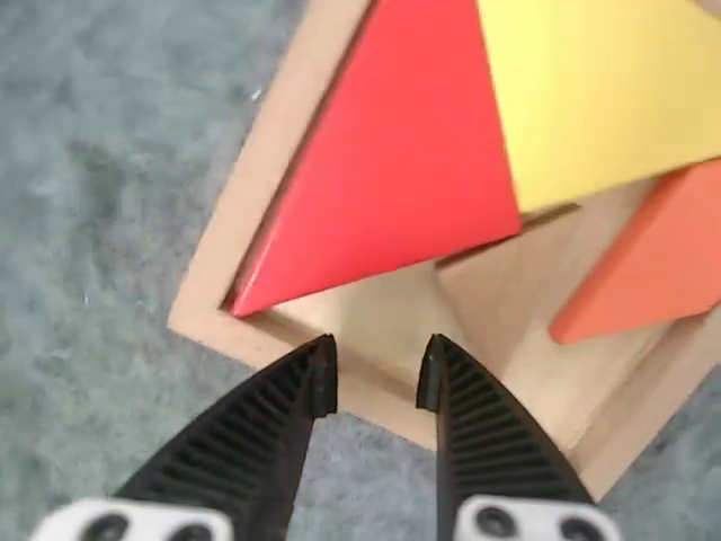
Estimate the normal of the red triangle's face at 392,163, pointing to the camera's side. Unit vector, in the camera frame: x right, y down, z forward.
(0.00, 0.28, -0.96)
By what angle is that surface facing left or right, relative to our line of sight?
3 deg right
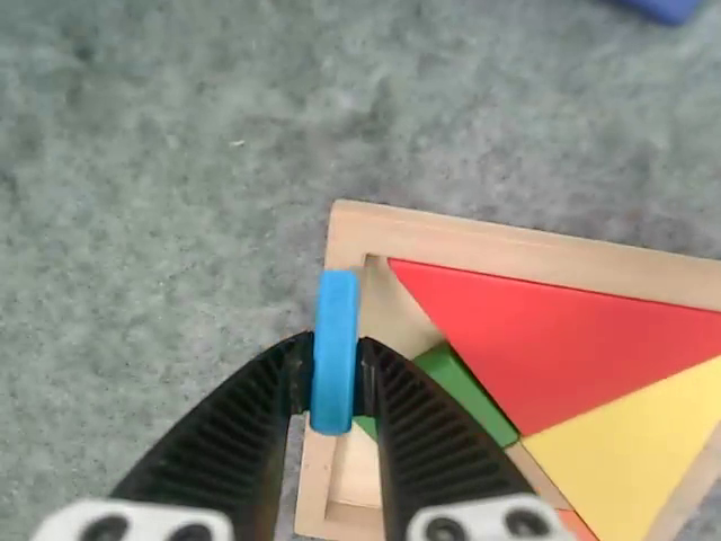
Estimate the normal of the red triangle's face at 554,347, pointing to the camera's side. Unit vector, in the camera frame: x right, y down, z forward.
(-0.08, 0.47, -0.88)
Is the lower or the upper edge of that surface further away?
the lower edge
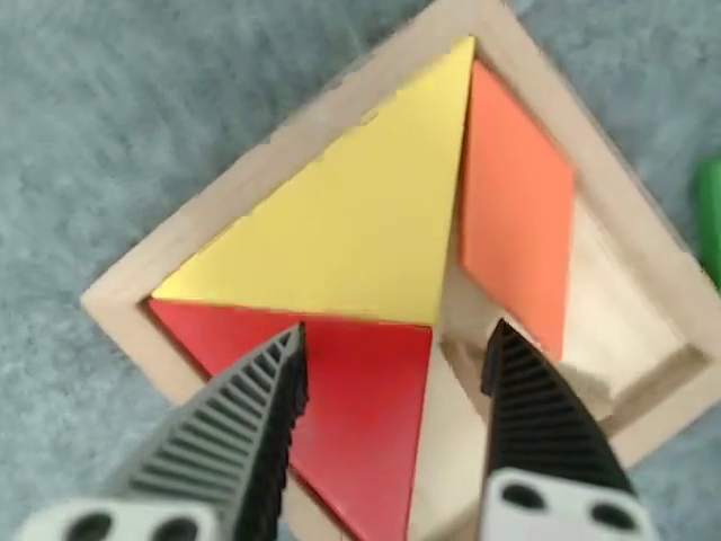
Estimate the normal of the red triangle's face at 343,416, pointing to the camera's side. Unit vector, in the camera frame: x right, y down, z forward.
(0.03, 0.15, -0.99)
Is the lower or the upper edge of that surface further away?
the lower edge
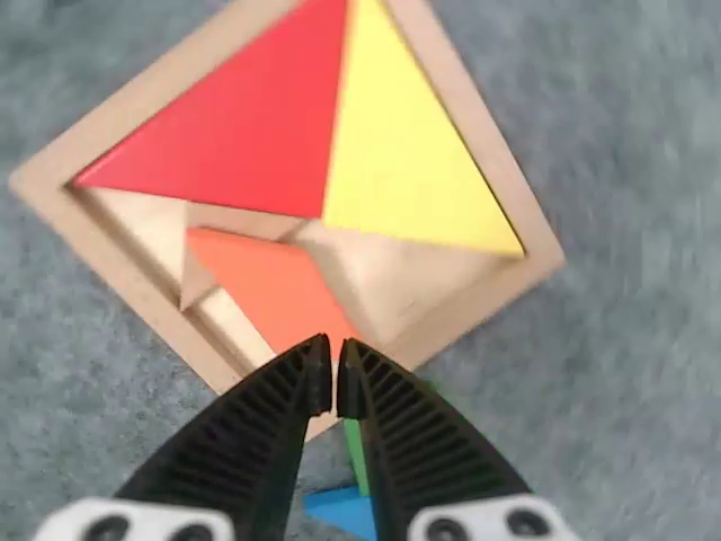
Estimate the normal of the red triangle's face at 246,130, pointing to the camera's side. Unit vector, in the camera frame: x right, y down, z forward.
(0.17, 0.31, -0.93)
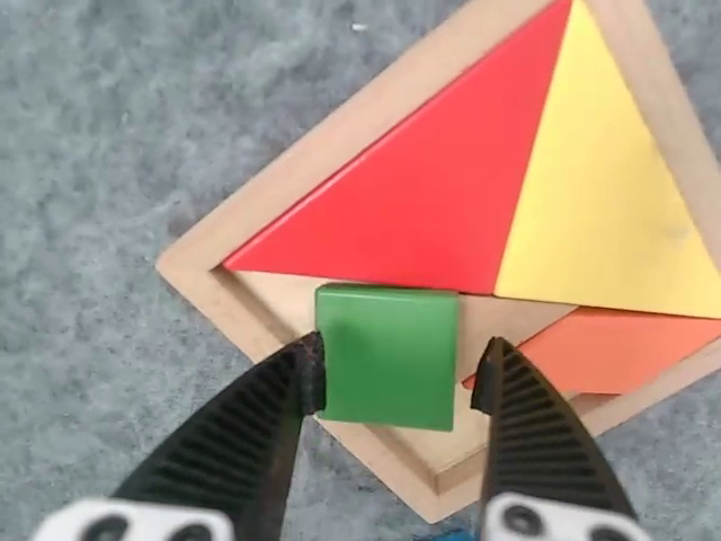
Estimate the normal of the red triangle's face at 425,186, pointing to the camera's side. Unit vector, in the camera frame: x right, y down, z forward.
(0.03, 0.42, -0.91)
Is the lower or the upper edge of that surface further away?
the lower edge
